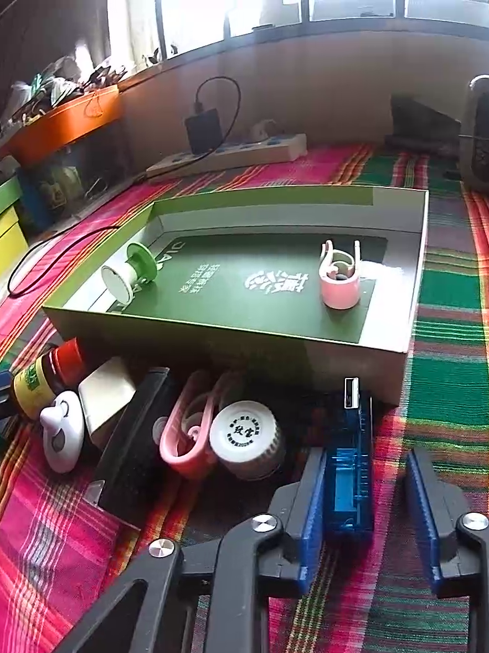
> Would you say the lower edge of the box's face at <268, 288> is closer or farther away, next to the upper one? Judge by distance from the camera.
closer
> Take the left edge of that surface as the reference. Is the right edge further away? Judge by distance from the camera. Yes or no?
no
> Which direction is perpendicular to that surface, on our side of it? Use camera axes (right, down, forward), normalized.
[-0.27, -0.70, -0.65]
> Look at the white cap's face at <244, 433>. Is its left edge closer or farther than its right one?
farther
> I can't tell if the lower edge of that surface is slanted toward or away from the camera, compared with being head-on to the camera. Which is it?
toward
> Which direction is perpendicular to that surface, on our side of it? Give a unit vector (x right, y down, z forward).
[-0.27, -0.71, -0.65]
